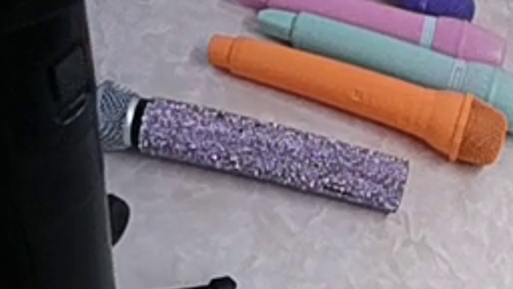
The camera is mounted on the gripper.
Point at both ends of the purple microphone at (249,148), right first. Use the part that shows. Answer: (402,193) and (94,111)
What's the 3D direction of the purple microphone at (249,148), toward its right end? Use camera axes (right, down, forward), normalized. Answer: (0.97, 0.24, -0.08)
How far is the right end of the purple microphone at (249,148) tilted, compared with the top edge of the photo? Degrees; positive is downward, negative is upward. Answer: 15
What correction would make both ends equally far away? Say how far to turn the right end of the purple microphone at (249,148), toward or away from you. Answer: Turn it away from me by 5 degrees.
